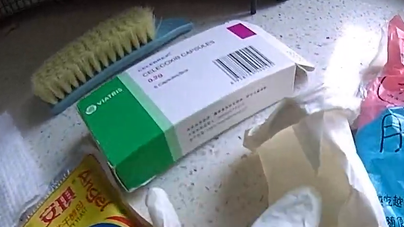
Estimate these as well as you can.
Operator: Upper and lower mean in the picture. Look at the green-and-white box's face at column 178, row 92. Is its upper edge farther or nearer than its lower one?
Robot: farther
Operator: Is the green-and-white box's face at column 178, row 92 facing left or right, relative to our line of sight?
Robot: left
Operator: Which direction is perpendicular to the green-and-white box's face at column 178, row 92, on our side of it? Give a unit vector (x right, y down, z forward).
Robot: [-0.08, -0.64, -0.76]
